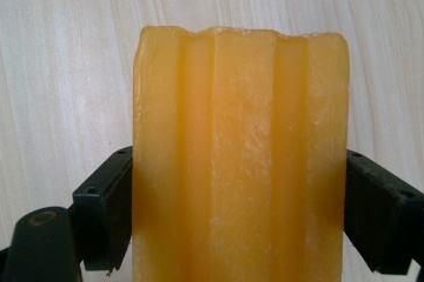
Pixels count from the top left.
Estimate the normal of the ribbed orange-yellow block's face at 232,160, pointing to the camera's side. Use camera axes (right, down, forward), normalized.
[0.01, 0.01, -1.00]
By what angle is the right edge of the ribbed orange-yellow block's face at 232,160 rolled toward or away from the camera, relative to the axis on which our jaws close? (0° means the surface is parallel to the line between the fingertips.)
toward by 1 deg
